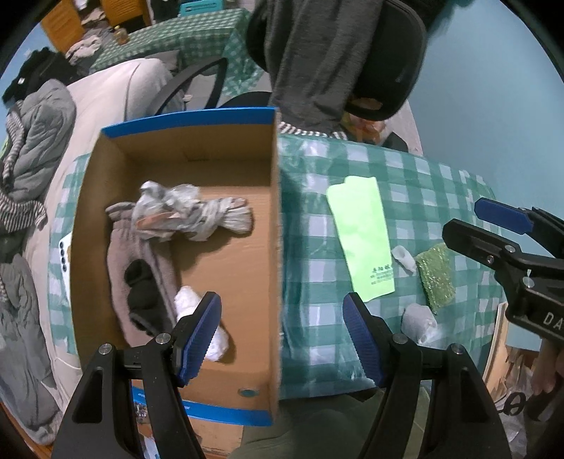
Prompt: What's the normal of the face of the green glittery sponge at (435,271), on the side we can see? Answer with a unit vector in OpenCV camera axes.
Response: x=0.05, y=-0.25, z=-0.97

